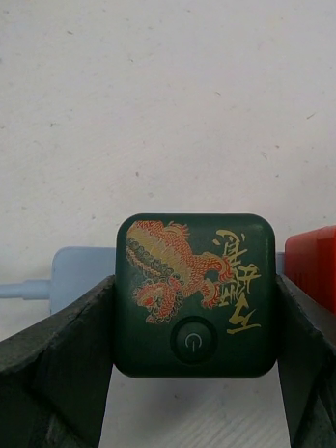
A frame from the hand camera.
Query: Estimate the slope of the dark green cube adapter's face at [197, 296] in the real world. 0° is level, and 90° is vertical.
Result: 14°
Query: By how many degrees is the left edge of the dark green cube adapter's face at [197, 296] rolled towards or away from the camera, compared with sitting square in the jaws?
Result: 0°
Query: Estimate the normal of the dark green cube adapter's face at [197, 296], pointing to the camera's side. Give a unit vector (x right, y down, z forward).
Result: x=-0.11, y=-0.22, z=-0.97
